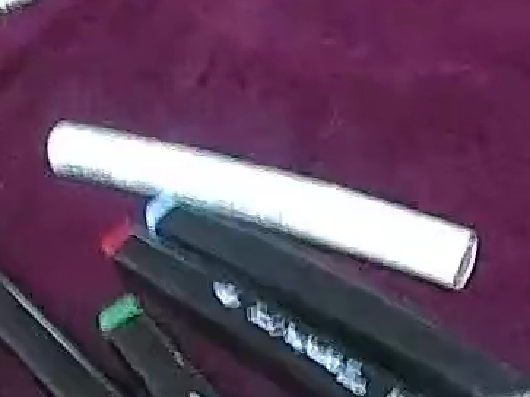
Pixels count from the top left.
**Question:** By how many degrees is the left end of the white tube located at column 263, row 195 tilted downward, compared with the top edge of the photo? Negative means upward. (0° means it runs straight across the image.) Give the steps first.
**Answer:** Ends: left column 46, row 142; right column 476, row 264
Result: -16

